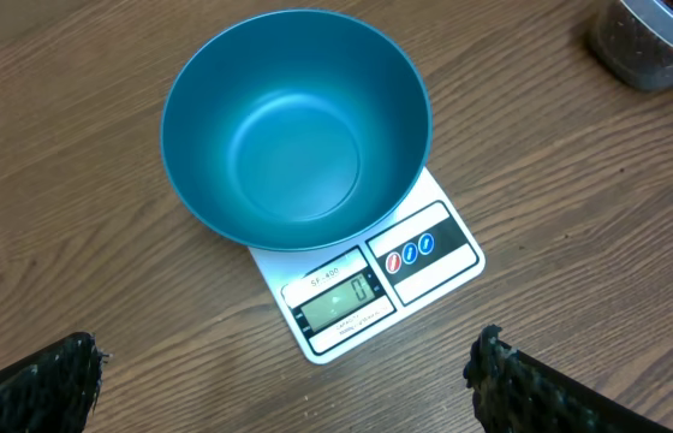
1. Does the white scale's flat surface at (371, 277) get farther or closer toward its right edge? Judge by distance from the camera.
Farther.
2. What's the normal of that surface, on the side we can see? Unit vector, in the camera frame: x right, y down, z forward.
(0.07, -0.21, -0.98)
